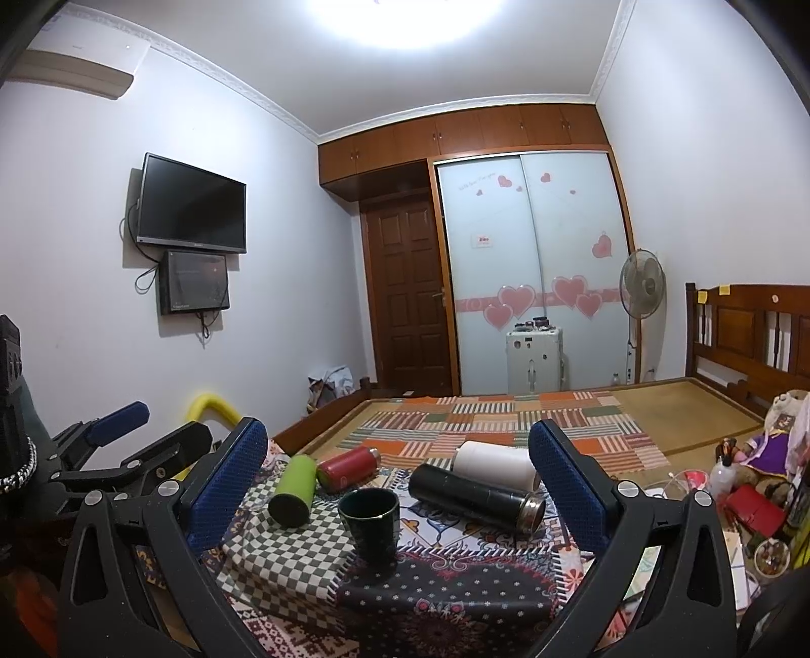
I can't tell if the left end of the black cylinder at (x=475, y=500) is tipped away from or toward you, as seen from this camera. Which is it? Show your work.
Ends: left (x=410, y=477); right (x=542, y=518)
Axis, right to left (right, down, forward): (-0.73, 0.01, 0.69)
Result: away
